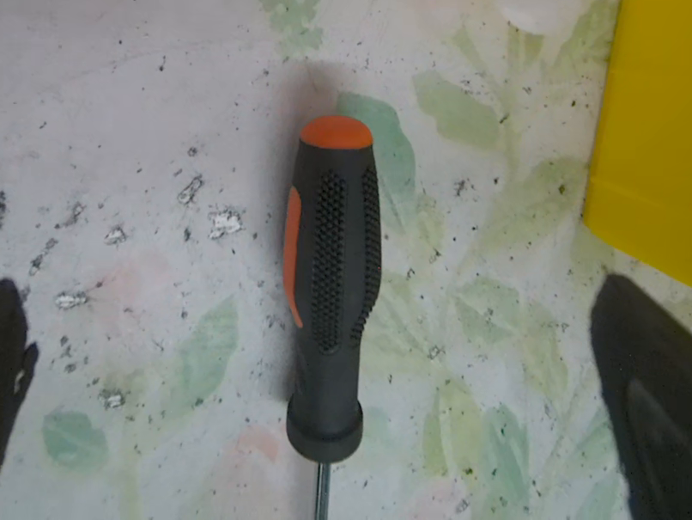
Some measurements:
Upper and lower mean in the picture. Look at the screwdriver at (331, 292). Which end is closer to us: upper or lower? upper
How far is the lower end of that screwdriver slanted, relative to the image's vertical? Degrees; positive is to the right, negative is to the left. -3
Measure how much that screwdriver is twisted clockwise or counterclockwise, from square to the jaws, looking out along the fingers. 3 deg CW
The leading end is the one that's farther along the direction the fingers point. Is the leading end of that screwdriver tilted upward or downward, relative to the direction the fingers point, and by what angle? 69 deg up
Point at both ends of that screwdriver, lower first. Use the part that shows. (319, 519) and (340, 116)
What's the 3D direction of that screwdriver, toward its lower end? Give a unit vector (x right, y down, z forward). x=-0.06, y=0.87, z=0.49
